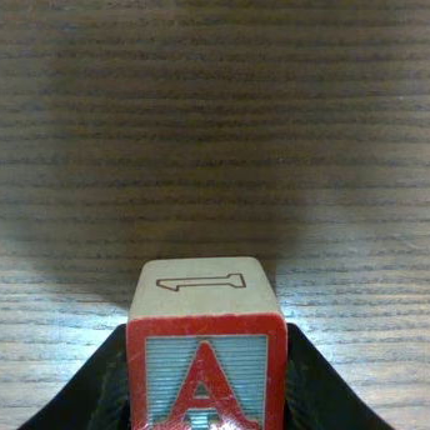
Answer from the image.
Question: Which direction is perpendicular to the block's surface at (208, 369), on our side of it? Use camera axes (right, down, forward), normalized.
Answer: x=0.04, y=0.21, z=-0.98

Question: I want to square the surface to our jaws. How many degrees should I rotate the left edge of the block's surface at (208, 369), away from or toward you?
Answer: 0 degrees

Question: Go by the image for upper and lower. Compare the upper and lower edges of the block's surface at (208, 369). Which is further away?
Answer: lower

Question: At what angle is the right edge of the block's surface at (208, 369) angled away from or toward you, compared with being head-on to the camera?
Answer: away by 1 degree

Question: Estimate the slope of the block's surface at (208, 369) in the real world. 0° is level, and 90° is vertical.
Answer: 7 degrees

